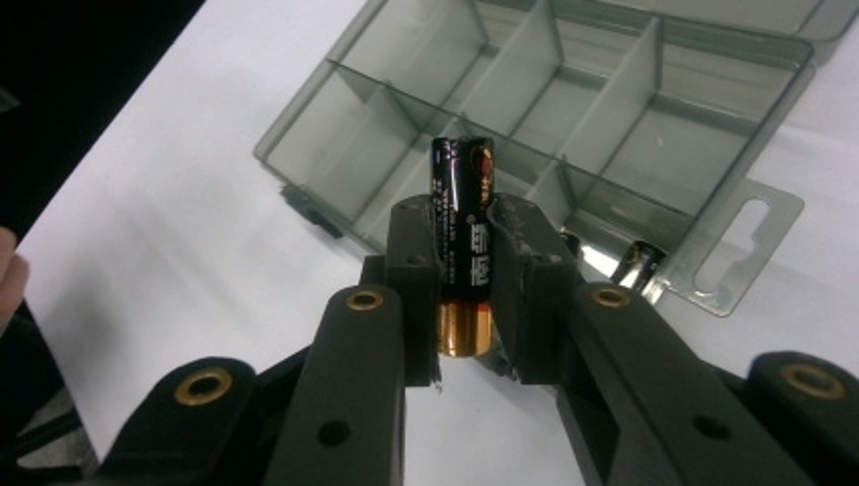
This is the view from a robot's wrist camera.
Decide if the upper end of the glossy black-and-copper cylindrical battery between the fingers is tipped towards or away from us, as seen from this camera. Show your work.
Ends: upper [461, 137]; lower [467, 355]
Axis, lower to upper (right, down, forward): (-0.04, -0.98, -0.19)
Result: Towards
